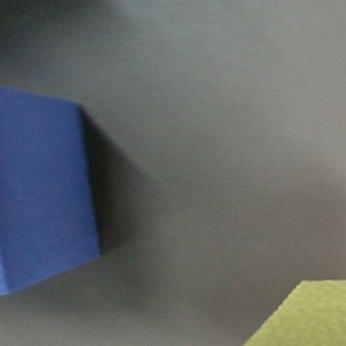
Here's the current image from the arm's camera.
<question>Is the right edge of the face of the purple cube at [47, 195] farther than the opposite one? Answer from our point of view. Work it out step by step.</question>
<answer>Normal (right, down, forward): (0.96, -0.06, -0.27)
Result: Yes</answer>
